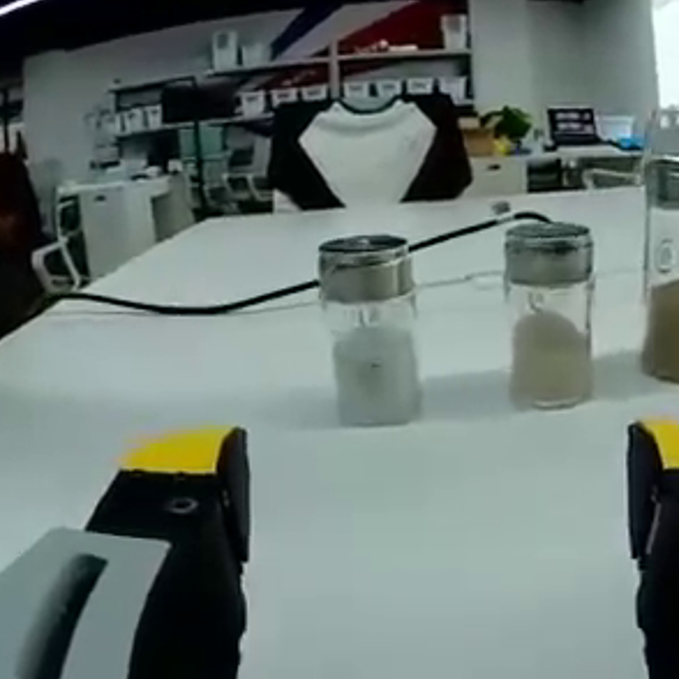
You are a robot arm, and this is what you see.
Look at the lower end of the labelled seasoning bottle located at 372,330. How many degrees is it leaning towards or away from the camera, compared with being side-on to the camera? away by 20°
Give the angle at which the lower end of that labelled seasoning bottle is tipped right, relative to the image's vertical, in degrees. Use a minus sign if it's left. 5
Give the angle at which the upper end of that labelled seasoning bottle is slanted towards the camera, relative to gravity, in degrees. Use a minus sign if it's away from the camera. -3
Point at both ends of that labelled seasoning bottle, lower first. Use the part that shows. 382,425 and 365,236
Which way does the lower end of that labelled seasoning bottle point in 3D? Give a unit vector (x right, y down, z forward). (0.10, 0.93, 0.34)
